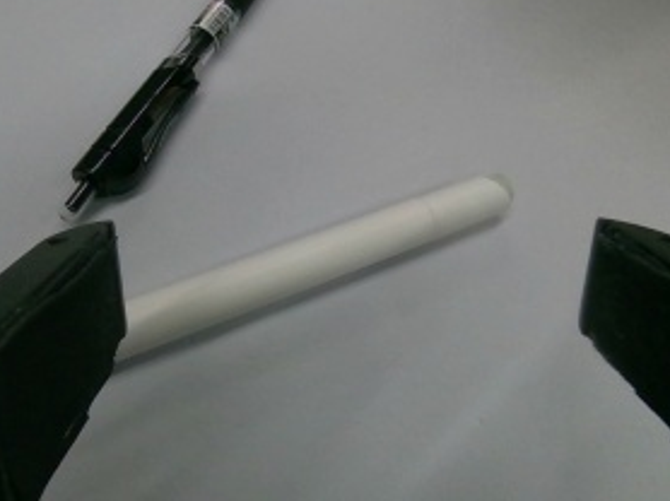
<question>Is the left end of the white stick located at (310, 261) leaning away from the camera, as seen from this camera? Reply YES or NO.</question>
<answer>NO</answer>
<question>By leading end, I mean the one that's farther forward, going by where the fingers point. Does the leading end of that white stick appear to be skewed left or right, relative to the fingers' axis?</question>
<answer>right</answer>
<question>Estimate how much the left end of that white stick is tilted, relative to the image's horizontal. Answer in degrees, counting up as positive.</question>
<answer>-20</answer>
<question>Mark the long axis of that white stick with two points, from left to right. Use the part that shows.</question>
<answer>(108, 335) and (510, 187)</answer>
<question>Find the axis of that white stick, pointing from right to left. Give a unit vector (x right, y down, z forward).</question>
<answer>x=-0.88, y=0.33, z=-0.33</answer>
